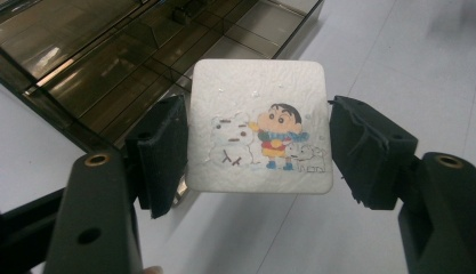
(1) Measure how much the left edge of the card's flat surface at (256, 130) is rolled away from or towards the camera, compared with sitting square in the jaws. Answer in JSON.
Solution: {"direction": "away", "degrees": 1}
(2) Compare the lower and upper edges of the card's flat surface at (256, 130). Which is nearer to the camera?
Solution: lower
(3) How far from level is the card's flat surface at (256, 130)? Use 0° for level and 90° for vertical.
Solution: 14 degrees
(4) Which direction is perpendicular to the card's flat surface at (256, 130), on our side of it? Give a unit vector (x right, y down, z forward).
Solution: (-0.03, -0.27, -0.96)
